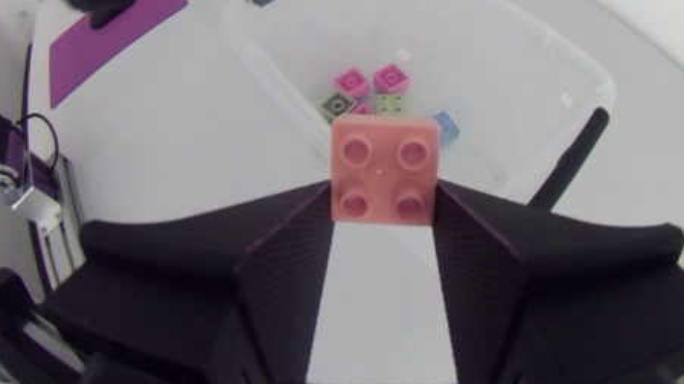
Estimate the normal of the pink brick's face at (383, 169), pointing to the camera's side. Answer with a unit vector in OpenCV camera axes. (-0.16, 0.34, -0.93)
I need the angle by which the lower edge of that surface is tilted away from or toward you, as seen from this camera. 16° away.
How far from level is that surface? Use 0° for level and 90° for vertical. 40°.
